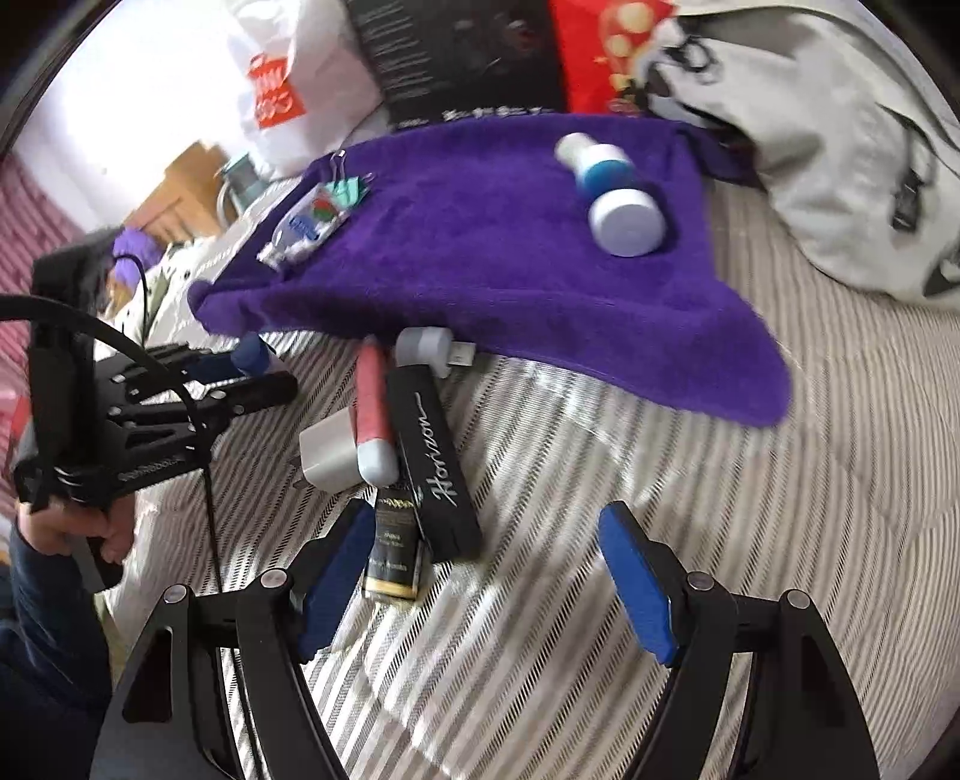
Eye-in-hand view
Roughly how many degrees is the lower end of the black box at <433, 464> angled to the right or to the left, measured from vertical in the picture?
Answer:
16° right
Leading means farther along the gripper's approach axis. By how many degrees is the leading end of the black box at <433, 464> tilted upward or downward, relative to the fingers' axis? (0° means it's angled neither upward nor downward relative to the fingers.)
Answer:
53° up
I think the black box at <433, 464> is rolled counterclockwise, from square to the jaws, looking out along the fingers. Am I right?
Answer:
yes
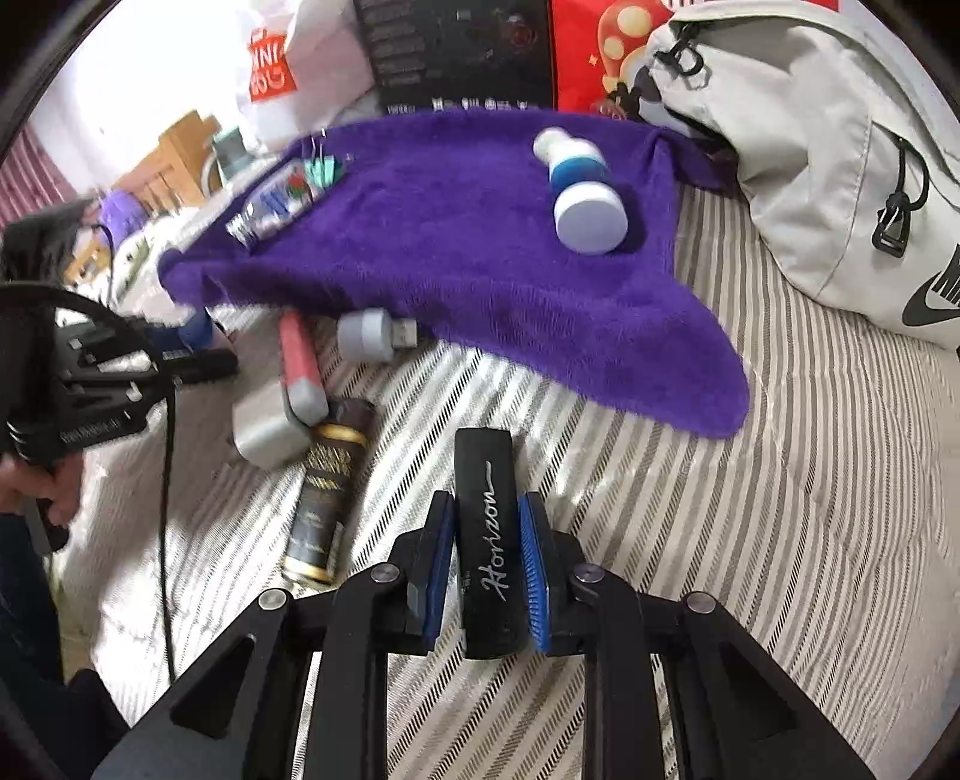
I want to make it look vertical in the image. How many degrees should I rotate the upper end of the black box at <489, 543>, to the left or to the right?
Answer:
turn it 4° right
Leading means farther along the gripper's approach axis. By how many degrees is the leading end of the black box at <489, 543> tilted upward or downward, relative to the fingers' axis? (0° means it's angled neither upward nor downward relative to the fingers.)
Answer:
45° up
